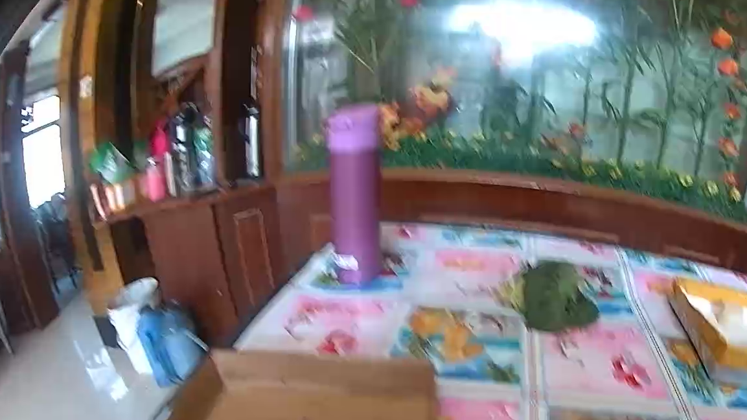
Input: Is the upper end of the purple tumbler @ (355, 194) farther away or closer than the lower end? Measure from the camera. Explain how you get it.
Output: Ends: upper (353, 105); lower (361, 284)
Axis, lower to upper (right, down, forward): x=-0.06, y=-0.96, z=-0.27
Result: Closer
